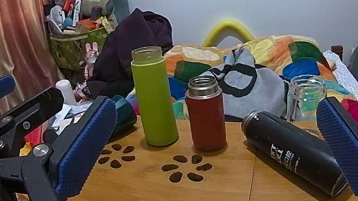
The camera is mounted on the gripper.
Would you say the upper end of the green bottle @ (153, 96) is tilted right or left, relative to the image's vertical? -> Left.
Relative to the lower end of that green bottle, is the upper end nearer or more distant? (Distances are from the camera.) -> Nearer.
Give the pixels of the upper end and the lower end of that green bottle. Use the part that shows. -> (145, 47) and (164, 146)
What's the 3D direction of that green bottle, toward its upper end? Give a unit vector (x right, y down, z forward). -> [-0.14, -0.91, -0.39]
